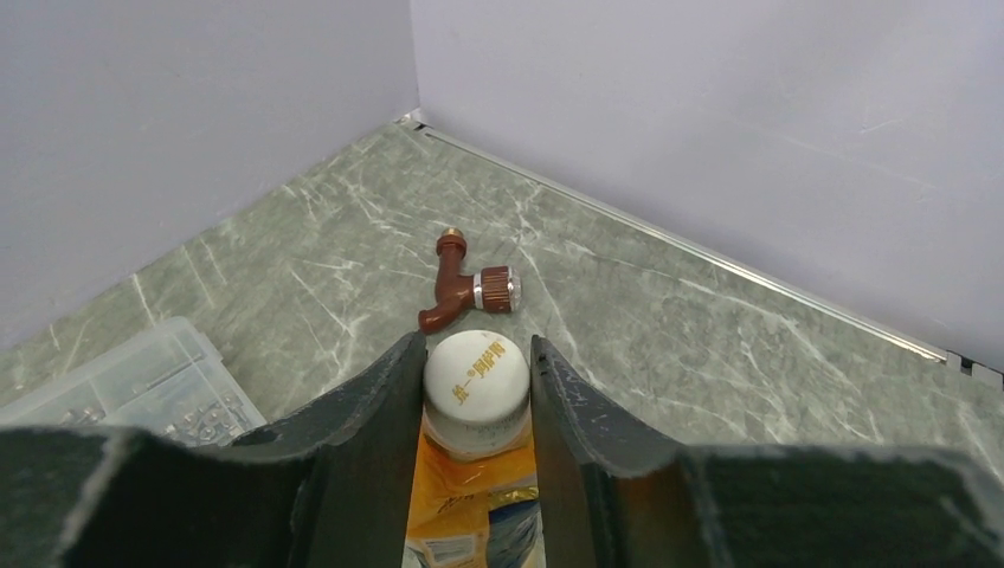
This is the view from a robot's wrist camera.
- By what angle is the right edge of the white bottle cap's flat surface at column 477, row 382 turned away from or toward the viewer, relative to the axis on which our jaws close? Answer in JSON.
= {"direction": "away", "degrees": 2}
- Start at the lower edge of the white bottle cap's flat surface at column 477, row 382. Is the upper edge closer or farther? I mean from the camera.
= farther
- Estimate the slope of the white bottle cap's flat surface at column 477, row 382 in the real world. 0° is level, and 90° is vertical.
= 9°
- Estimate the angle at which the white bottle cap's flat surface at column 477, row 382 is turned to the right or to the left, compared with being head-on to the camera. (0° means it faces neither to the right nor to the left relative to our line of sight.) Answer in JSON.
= {"direction": "none", "degrees": 0}
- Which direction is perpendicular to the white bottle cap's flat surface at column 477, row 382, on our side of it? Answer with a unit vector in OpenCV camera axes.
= x=0.04, y=-0.55, z=-0.84
